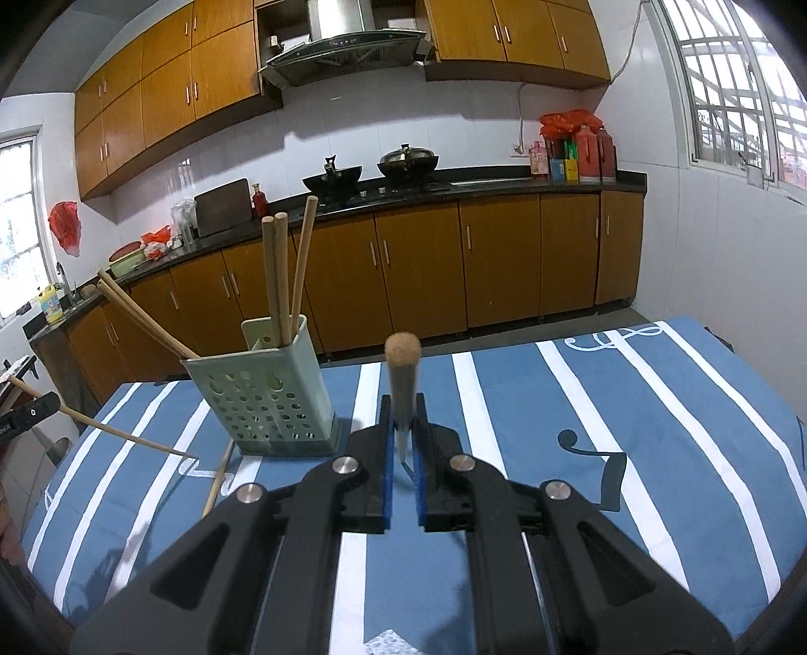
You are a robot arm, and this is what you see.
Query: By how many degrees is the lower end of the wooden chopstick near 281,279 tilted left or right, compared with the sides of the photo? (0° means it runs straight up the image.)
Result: right by 3 degrees
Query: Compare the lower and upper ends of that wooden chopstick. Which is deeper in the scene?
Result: lower
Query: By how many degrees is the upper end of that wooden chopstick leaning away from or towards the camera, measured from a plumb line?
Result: towards by 27 degrees
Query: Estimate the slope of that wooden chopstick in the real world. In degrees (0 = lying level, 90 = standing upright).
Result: 62 degrees
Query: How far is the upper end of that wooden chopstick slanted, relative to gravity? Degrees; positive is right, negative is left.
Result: 10
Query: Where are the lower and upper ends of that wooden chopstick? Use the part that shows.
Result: 287,346 and 280,212
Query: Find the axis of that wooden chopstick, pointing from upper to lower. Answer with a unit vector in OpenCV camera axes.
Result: (-0.22, 0.65, 0.73)
